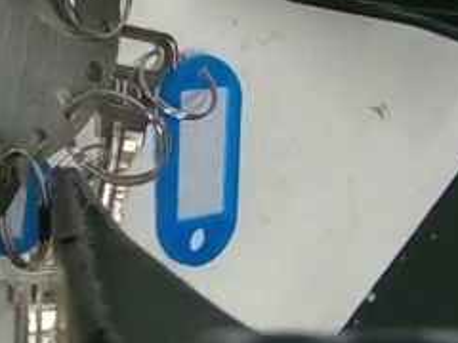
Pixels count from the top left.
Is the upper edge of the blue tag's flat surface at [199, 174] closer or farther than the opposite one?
closer

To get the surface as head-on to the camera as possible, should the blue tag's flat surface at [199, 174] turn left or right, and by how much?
turn it left by 41°

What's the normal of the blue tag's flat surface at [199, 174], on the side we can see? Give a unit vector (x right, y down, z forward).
[0.68, 0.19, -0.71]

